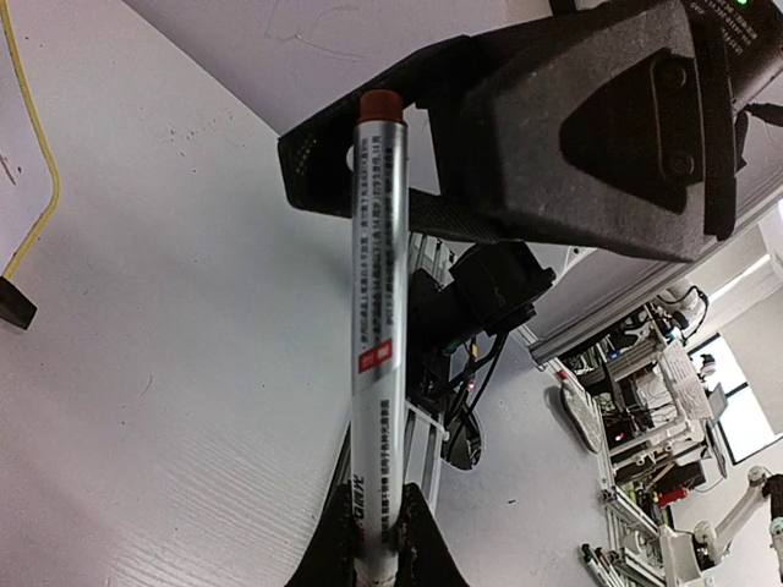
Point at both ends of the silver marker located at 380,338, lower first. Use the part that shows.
377,586 and 383,91
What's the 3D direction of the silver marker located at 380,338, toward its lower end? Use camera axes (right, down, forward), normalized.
(-0.01, 1.00, 0.02)
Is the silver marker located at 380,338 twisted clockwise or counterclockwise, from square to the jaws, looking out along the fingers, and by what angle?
1° clockwise
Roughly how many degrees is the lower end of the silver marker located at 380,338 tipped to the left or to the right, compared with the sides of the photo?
1° to the left
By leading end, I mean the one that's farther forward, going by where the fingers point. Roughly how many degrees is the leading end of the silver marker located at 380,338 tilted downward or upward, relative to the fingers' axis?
64° upward
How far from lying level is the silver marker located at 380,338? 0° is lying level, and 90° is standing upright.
33°
